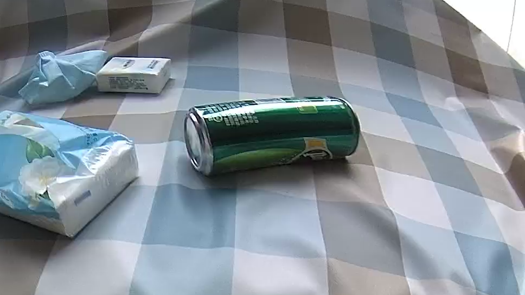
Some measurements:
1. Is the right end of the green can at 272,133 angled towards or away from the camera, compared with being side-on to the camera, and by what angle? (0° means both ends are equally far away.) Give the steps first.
Ends: right 359,124; left 186,148
Axis, left to right (right, down, forward): [0.89, -0.18, 0.41]
Result: 27° away
